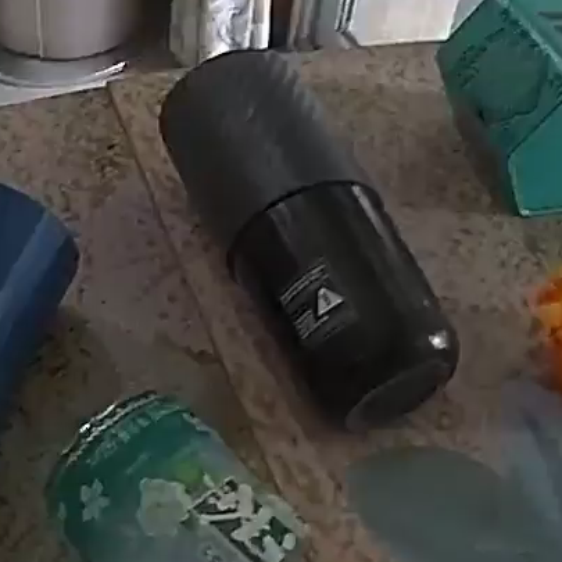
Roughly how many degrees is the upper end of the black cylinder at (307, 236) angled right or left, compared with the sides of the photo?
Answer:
30° left
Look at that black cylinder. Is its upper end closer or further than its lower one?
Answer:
further
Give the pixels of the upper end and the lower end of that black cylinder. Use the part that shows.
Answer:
(203, 63) and (408, 412)
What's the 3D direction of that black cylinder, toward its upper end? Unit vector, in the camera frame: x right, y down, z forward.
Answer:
x=-0.43, y=-0.78, z=0.47
